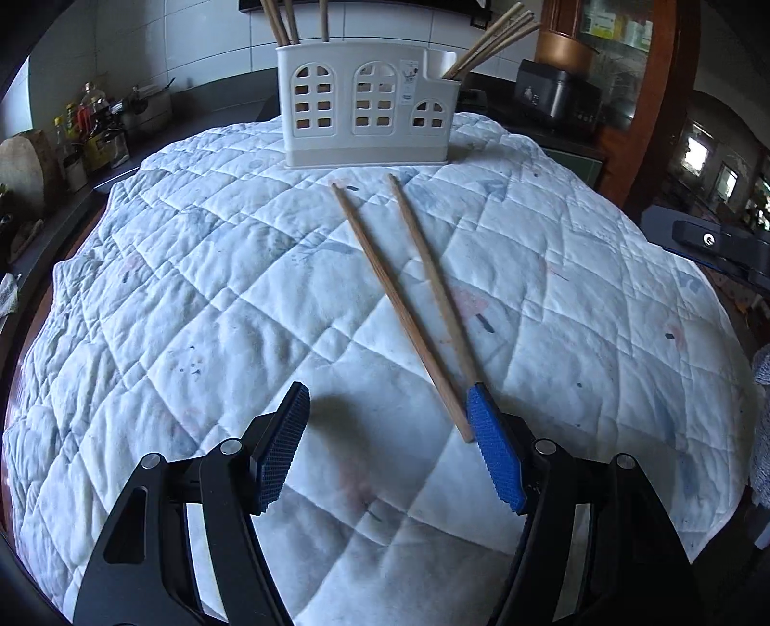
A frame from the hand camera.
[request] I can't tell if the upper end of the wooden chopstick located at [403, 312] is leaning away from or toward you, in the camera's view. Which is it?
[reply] away from me
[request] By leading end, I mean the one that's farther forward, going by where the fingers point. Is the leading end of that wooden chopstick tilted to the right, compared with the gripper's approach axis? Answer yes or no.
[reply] no
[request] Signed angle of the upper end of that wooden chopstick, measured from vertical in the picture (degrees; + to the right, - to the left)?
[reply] -28
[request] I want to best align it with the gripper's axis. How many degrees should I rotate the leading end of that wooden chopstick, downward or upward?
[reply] turn it 36° downward
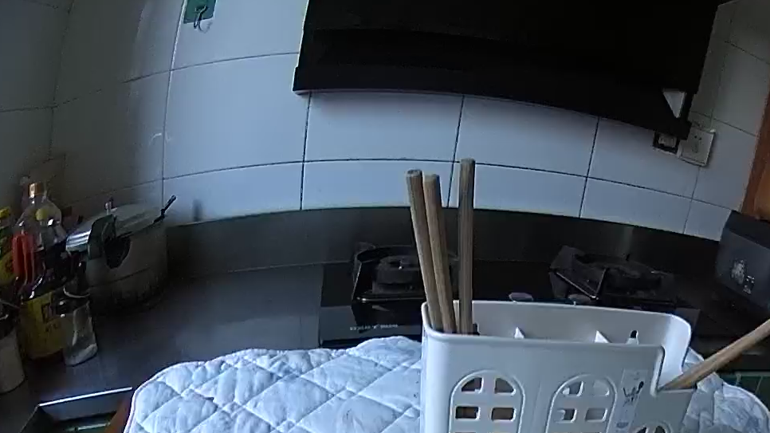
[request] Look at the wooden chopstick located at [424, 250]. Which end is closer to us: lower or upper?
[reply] the upper end
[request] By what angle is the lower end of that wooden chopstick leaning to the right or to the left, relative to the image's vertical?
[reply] 8° to the right
